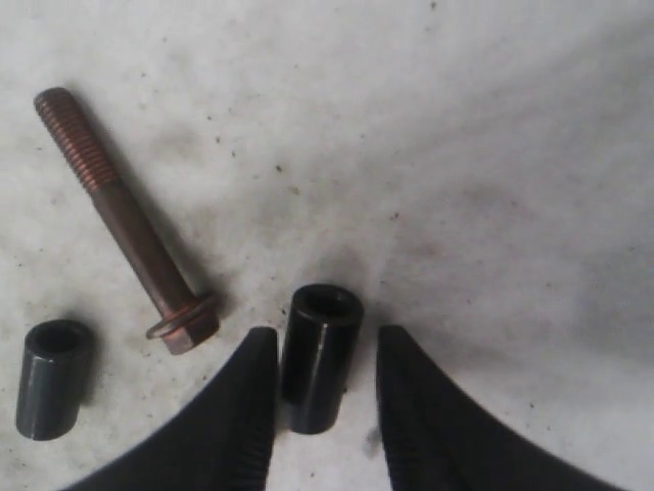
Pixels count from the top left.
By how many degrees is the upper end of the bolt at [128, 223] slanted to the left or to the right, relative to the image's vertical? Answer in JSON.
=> {"direction": "left", "degrees": 32}
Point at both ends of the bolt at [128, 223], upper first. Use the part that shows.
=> [45, 90] and [201, 342]
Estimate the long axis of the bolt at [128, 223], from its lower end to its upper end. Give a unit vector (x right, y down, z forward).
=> (-0.50, -0.86, -0.11)
